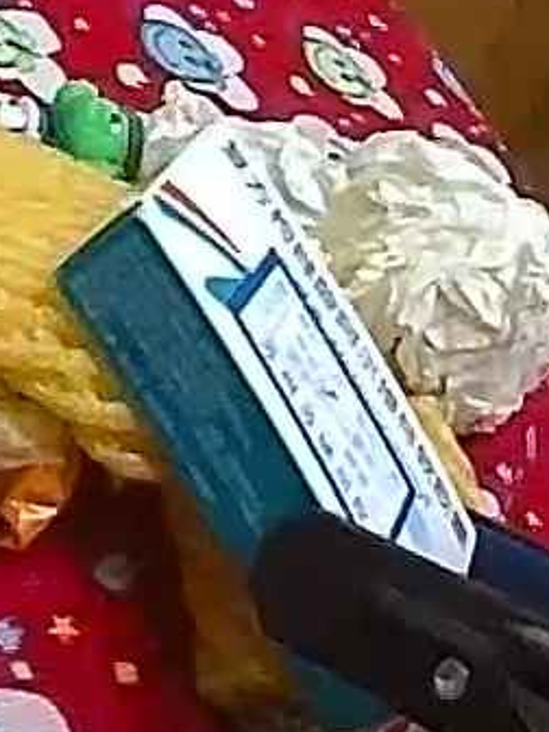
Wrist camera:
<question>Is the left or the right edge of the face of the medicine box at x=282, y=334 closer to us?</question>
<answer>the left edge</answer>
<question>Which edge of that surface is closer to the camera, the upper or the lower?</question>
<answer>the lower edge</answer>
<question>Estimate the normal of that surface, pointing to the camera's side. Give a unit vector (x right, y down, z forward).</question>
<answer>(0.77, -0.46, -0.44)</answer>
